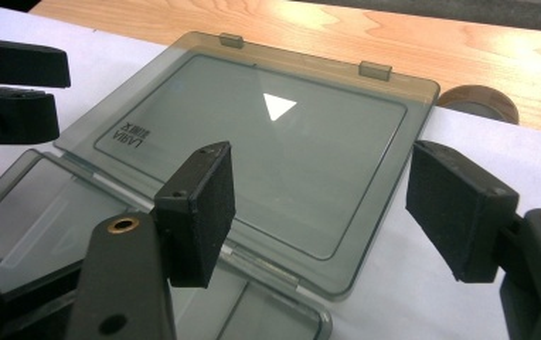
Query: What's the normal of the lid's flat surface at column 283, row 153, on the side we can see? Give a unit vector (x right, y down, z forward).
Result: (-0.29, -0.47, -0.83)
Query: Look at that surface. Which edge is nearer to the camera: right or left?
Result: the right edge
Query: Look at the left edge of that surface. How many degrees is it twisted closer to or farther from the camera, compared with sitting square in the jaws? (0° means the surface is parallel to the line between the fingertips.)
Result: farther from the camera by 13°
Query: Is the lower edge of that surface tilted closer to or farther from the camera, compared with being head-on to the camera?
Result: closer to the camera
